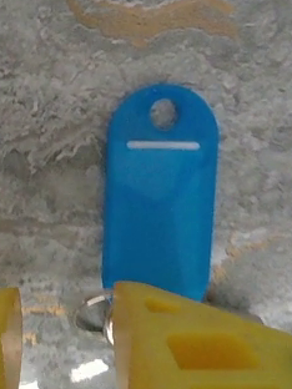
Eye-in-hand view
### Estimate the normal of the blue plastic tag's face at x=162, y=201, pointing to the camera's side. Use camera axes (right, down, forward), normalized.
(0.26, 0.30, -0.92)

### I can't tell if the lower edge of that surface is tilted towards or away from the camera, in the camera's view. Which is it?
Away from the camera.

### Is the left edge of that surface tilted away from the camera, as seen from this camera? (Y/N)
N

